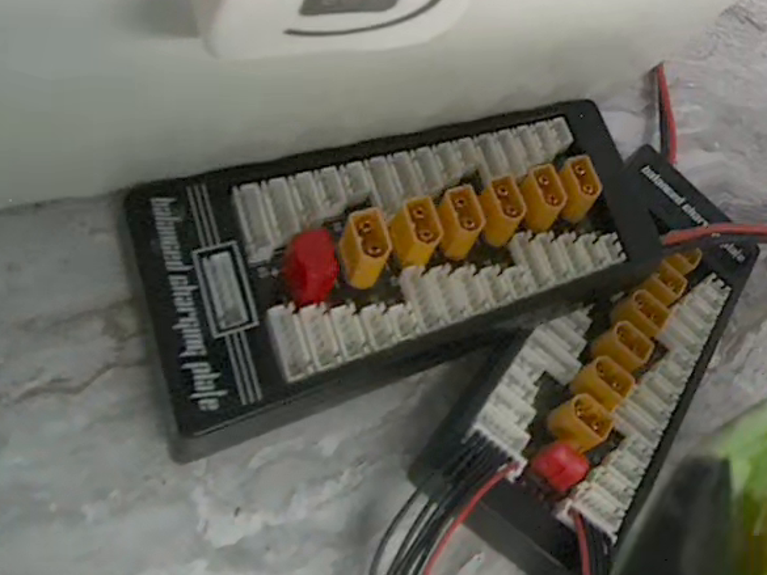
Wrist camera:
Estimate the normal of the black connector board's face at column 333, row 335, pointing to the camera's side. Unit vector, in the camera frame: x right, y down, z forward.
[0.20, -0.38, -0.90]

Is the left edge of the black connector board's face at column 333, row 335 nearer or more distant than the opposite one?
Nearer

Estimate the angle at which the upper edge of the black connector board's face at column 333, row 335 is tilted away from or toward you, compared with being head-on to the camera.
Away by 21°

